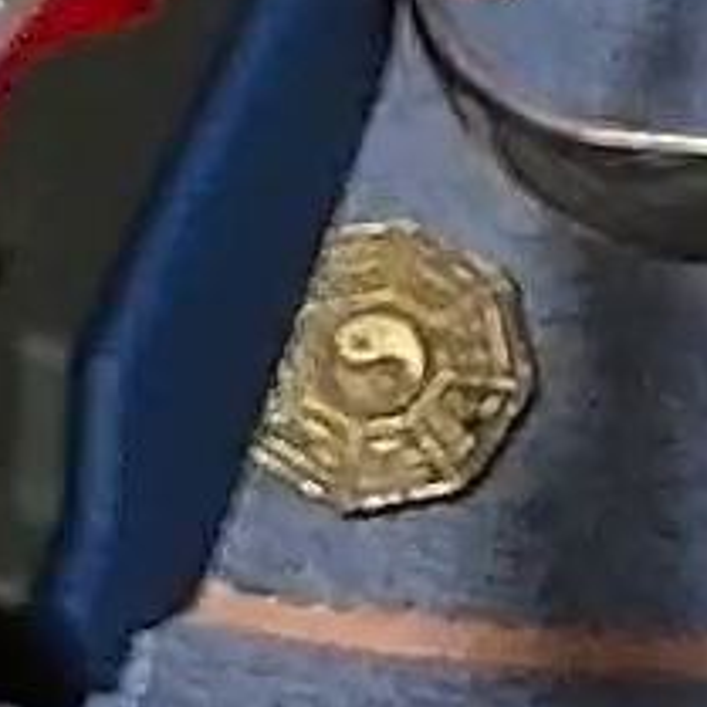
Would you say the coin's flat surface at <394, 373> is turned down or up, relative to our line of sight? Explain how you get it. Normal (right, down, forward): (-0.30, -0.25, -0.92)
Result: Up.
